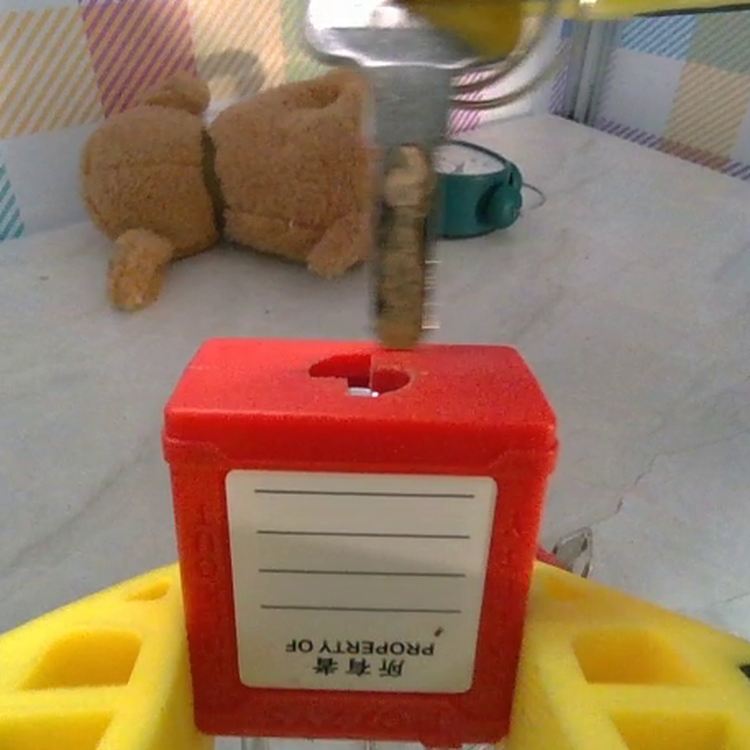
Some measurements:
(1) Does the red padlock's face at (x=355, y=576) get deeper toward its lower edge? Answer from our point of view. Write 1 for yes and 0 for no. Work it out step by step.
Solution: Normal (right, down, forward): (0.01, 0.38, -0.92)
Result: 1
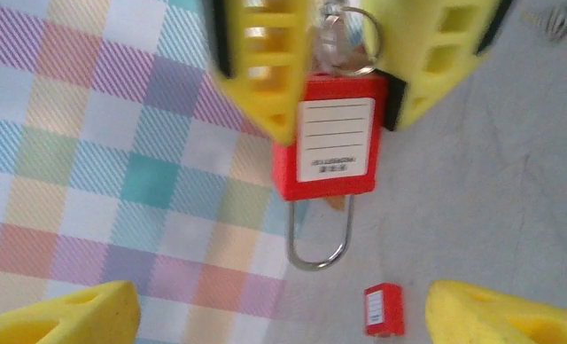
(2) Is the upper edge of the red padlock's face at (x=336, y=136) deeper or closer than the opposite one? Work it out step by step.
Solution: Normal (right, down, forward): (0.20, 0.46, -0.87)
Result: closer
